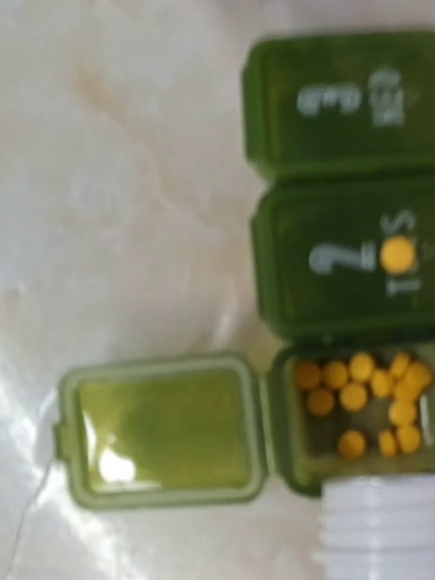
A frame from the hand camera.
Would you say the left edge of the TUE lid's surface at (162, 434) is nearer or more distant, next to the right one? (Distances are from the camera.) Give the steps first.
Normal (right, down, forward): x=-0.25, y=-0.13, z=-0.96
Result: more distant

